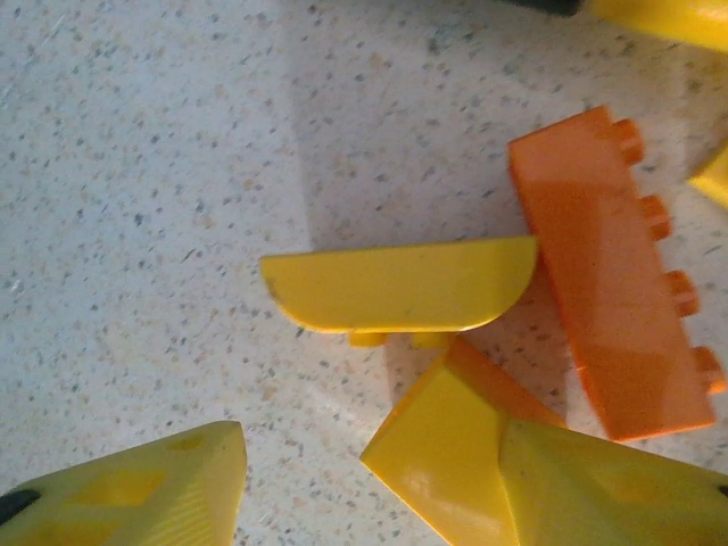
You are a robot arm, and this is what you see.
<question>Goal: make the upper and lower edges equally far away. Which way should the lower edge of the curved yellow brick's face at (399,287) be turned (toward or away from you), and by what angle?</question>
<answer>turn it toward me by 4°</answer>
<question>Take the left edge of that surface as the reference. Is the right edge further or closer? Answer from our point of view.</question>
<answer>closer</answer>
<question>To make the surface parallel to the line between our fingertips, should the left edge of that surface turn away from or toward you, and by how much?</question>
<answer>turn it toward me by 18°</answer>
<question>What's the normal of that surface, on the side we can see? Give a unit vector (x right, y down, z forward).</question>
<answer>(-0.32, 0.04, -0.95)</answer>
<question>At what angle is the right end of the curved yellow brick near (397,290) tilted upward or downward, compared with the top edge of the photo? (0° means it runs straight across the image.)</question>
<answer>up by 3°</answer>
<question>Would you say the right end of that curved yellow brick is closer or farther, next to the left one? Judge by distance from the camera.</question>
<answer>closer</answer>
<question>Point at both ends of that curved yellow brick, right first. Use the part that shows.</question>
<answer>(539,281) and (261,298)</answer>
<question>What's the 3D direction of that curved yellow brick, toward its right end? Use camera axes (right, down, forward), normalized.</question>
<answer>(0.95, -0.07, -0.32)</answer>
